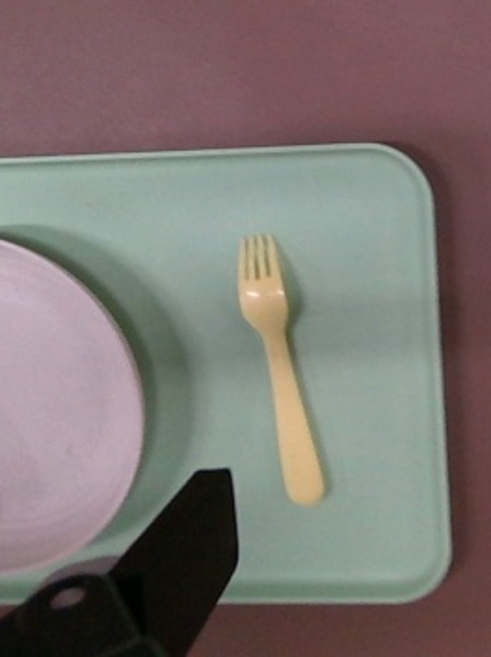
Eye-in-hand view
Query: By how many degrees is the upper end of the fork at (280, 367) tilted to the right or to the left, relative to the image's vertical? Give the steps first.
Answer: Ends: upper (252, 235); lower (310, 504)
Result: Left by 12°
